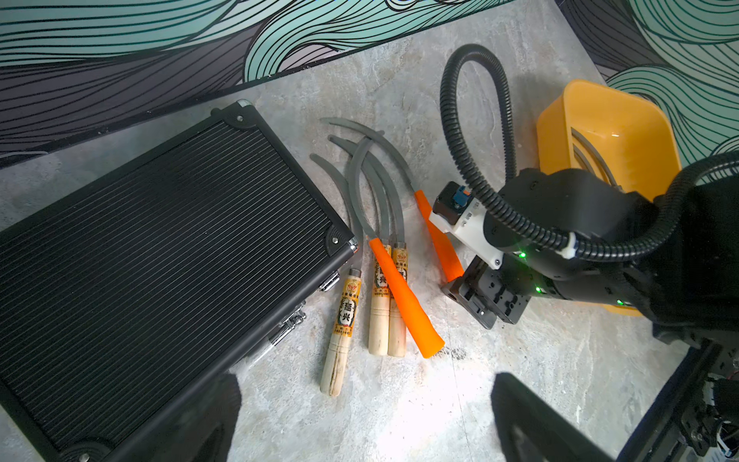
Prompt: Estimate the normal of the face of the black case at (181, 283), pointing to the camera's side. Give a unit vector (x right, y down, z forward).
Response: x=0.27, y=-0.22, z=-0.94

